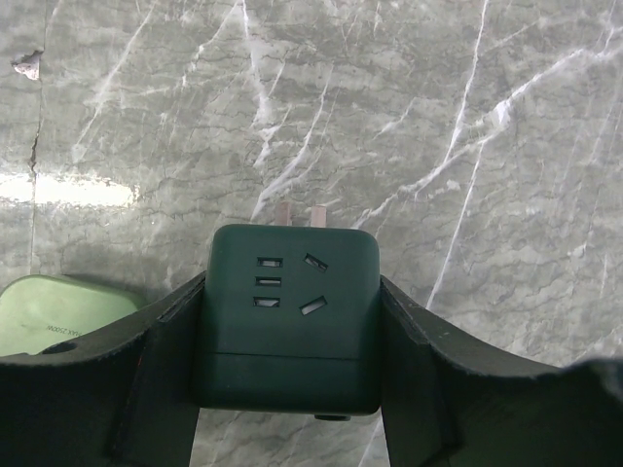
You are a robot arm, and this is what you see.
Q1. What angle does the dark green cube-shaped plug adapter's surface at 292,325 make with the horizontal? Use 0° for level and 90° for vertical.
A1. 25 degrees

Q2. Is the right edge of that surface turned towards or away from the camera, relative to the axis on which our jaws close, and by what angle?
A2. away by 4 degrees

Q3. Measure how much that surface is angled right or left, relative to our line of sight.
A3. right by 1 degree

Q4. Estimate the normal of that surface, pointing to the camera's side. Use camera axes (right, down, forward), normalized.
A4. x=0.07, y=-0.34, z=-0.94

